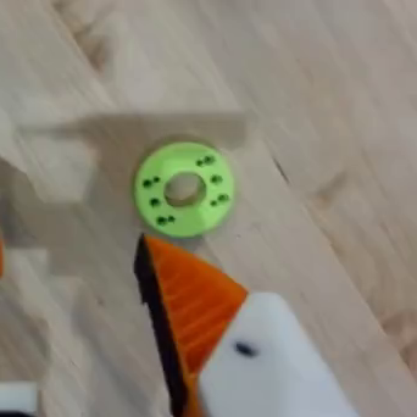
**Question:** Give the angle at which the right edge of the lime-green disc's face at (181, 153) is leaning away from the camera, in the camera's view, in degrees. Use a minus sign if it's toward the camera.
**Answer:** 12

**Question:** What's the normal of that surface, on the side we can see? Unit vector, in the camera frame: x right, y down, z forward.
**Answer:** [0.25, 0.17, -0.95]

